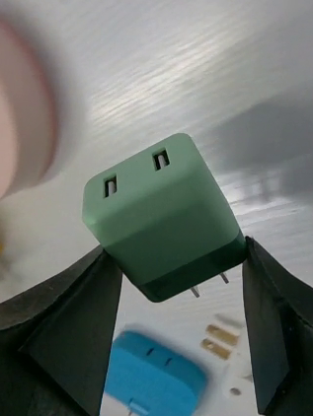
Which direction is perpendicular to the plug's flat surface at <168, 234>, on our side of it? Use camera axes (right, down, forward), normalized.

x=0.07, y=0.55, z=-0.83

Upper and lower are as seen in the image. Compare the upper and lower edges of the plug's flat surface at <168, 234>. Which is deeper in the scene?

The lower edge.

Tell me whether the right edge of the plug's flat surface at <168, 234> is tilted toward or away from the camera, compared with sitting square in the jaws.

Away from the camera.

